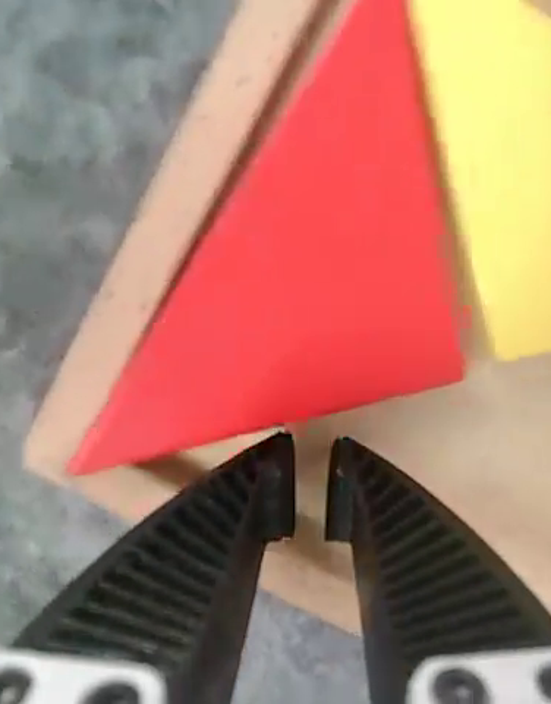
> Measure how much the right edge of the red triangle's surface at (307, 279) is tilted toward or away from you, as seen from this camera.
Toward by 4°
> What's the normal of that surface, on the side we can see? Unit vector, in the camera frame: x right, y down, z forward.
x=-0.11, y=0.21, z=-0.97
